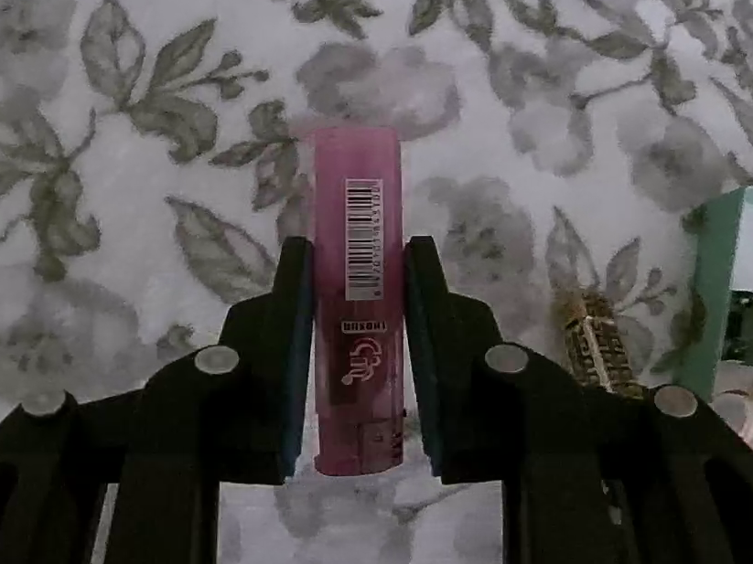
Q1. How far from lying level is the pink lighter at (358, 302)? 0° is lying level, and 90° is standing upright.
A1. 6 degrees

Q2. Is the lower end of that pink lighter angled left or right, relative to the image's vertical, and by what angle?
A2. right by 1 degree

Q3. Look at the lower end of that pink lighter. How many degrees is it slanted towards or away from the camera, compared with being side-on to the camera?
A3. away from the camera by 5 degrees

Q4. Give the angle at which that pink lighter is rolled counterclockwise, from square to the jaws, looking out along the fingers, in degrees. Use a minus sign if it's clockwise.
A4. 2

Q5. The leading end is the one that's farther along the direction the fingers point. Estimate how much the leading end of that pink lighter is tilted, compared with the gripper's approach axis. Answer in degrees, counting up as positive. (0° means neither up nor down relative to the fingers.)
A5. 59

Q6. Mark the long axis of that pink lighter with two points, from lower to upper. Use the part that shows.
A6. (362, 476) and (354, 126)

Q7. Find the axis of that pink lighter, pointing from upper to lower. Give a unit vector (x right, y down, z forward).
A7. [0.03, 1.00, 0.04]

